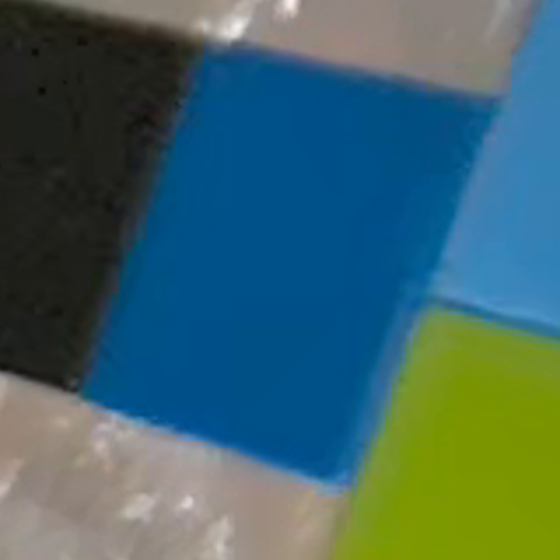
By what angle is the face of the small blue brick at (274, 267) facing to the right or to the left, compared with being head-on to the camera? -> 10° to the left
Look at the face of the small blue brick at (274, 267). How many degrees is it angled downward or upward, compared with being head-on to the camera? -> 4° upward
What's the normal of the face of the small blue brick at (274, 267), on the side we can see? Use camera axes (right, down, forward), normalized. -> x=-0.18, y=-0.06, z=-0.98
